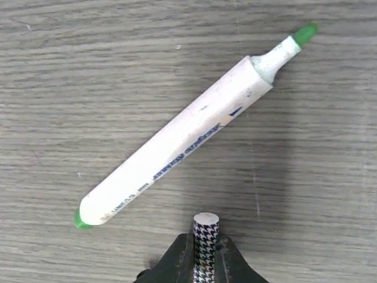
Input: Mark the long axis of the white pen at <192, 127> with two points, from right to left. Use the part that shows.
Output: <316, 25> and <75, 224>
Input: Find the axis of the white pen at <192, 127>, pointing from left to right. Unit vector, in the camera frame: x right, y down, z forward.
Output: [0.72, -0.58, -0.37]
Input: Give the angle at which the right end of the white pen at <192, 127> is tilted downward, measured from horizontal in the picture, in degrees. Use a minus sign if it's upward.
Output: -39
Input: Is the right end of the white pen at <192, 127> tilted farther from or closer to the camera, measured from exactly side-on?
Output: Closer
